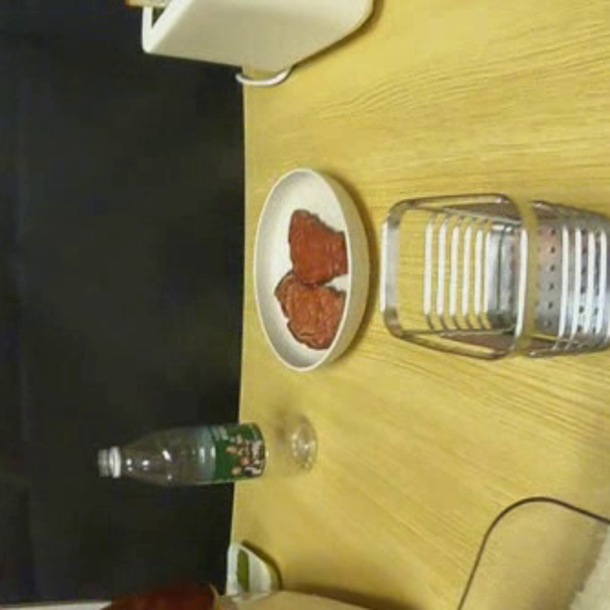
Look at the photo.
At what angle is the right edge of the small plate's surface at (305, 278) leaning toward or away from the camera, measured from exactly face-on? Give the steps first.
Normal (right, down, forward): (-0.88, 0.07, -0.47)
Result: 62 degrees toward the camera
